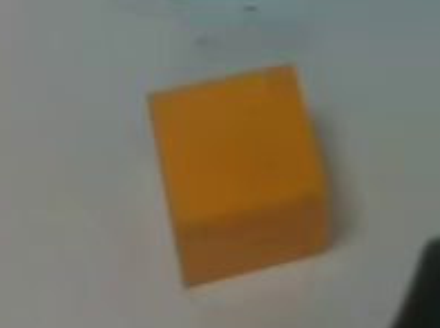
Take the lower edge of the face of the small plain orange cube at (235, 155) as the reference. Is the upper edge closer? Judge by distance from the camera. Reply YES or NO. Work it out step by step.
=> Normal (right, down, forward): [-0.03, -0.46, -0.89]
Result: NO
